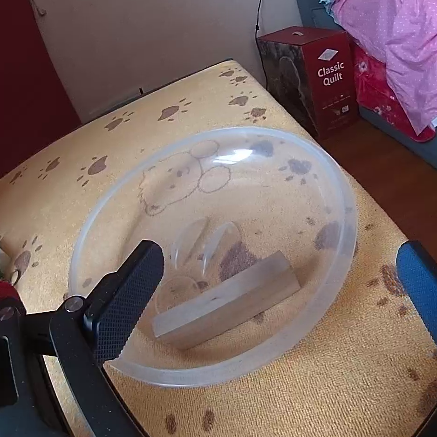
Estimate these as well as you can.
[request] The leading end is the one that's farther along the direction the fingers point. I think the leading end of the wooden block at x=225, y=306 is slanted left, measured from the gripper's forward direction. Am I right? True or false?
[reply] False
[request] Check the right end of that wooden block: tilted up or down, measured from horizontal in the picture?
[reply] Up
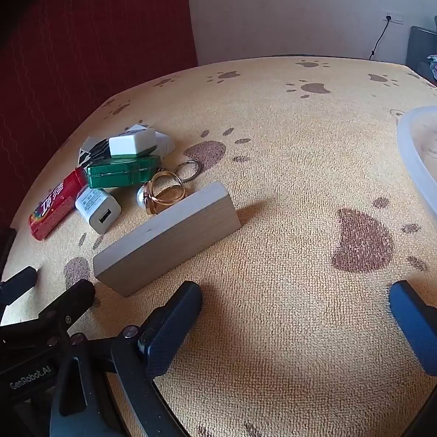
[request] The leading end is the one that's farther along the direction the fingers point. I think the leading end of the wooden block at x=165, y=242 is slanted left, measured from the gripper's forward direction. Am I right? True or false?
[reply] False
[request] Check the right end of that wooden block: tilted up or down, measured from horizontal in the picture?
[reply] Up
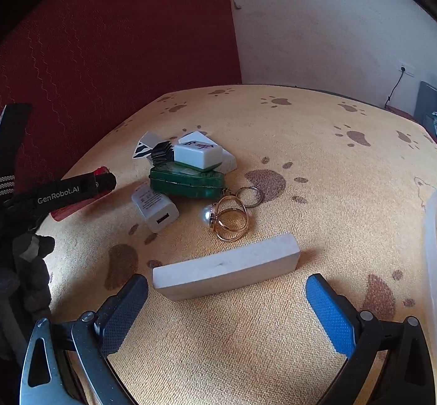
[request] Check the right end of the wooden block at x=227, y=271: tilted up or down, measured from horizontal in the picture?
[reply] Up
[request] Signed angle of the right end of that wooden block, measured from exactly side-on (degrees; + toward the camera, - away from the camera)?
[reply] 3
